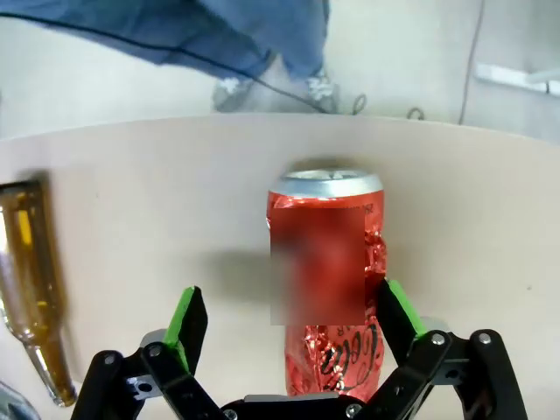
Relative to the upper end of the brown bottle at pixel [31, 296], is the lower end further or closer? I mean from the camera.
further

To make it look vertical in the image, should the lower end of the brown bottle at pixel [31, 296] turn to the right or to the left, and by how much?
turn it 12 degrees left

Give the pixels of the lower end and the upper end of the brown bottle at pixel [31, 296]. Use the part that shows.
[65, 406] and [17, 182]

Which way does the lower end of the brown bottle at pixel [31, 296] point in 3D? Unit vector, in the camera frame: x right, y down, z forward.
(-0.07, 0.98, 0.17)

